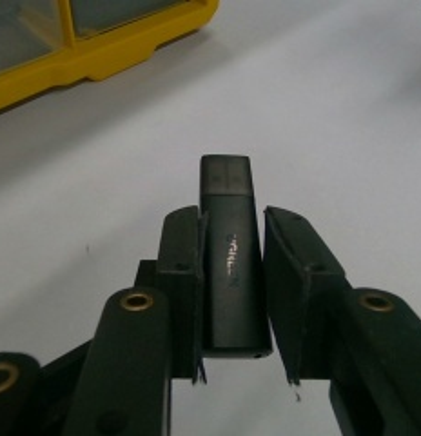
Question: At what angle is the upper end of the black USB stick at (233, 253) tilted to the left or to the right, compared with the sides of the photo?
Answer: 3° left

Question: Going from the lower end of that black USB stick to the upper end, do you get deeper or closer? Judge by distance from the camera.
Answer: Deeper

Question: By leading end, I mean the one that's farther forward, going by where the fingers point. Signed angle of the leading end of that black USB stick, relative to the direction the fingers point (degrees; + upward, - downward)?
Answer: 48

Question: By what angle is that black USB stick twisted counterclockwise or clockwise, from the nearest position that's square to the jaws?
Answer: 1° CCW

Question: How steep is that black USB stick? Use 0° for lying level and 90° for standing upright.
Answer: 12°

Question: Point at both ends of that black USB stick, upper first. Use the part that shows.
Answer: (227, 154) and (239, 357)

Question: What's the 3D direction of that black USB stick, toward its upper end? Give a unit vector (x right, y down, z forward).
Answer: x=-0.03, y=-0.91, z=0.42

